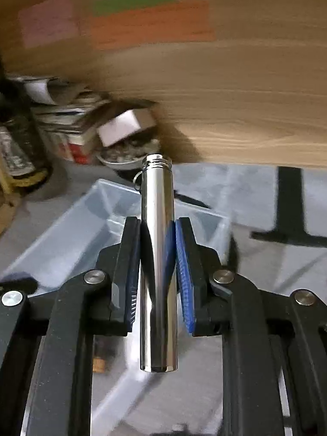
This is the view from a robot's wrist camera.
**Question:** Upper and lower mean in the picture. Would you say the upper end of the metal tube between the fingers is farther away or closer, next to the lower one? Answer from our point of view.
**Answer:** Farther away.

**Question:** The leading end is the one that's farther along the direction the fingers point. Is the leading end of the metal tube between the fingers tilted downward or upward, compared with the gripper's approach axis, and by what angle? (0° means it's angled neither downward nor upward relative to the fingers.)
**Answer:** 43° up.

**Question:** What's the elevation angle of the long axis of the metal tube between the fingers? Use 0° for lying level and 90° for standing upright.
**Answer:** 23°.

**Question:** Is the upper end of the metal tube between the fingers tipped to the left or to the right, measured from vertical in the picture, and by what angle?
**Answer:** 1° left.

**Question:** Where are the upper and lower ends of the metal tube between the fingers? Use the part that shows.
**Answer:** column 156, row 154 and column 159, row 372

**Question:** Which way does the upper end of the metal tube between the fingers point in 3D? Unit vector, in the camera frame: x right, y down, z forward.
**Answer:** [-0.02, -0.94, 0.35]

